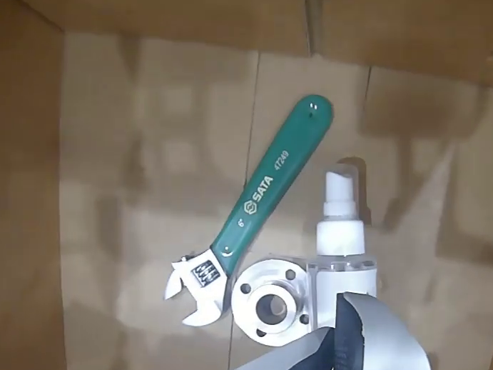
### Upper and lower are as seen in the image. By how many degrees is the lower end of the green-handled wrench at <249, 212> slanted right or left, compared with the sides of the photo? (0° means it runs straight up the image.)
Left by 32 deg

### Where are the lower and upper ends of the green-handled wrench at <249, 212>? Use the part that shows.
<181, 322> and <323, 96>

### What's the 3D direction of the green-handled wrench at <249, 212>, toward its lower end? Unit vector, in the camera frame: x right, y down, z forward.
(-0.55, 0.83, -0.01)

